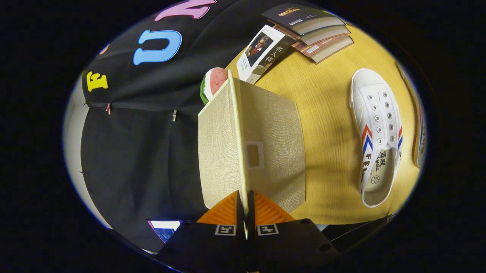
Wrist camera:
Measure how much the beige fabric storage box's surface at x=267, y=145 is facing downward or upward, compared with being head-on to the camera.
upward by 11°
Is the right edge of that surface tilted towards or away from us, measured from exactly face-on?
away from us
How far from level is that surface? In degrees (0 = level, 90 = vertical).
84°
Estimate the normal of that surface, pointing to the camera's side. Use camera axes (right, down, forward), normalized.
(0.61, -0.18, -0.77)
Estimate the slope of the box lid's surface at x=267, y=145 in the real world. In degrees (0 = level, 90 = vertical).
84°
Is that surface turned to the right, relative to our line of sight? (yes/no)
yes
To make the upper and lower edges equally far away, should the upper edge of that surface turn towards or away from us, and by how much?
turn it towards us by 10°
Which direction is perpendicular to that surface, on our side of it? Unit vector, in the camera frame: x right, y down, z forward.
(0.61, -0.18, -0.77)
